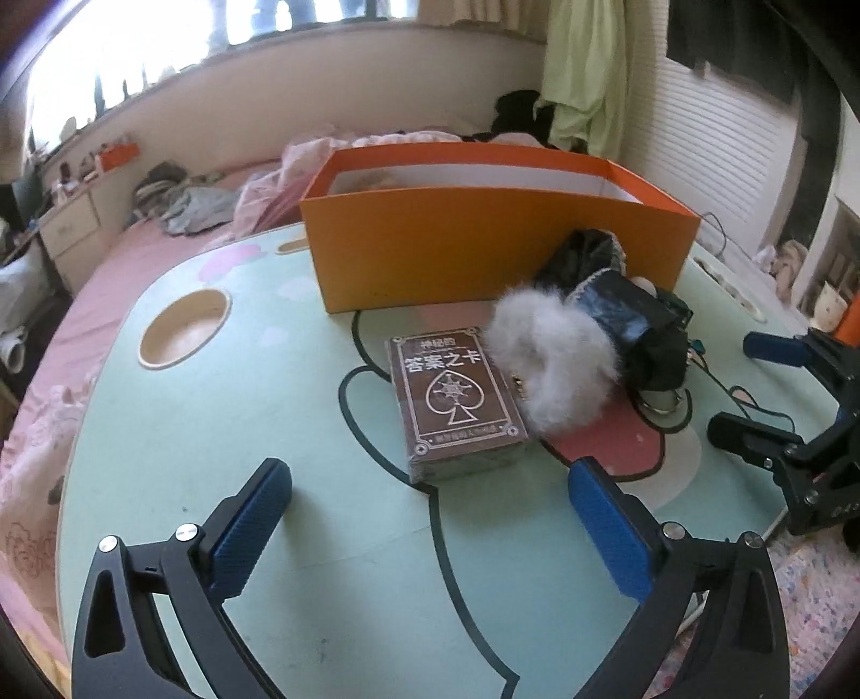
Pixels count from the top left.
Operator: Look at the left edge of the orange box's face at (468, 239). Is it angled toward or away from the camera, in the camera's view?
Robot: Toward the camera.
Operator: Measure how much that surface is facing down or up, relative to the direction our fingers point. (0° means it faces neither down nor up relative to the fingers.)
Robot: 34° down.
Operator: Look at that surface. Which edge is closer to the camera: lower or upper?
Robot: The upper edge.
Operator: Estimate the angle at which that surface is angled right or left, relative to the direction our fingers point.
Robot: 9° right.
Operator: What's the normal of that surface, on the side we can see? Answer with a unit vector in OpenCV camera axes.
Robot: x=0.13, y=0.71, z=-0.69
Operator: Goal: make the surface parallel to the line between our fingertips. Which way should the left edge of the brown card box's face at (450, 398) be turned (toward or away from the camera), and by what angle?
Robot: Turn it 1° toward the camera.
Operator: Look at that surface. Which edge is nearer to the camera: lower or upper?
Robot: The lower edge.
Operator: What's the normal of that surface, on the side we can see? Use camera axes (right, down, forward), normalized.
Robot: x=-0.01, y=-0.65, z=-0.76
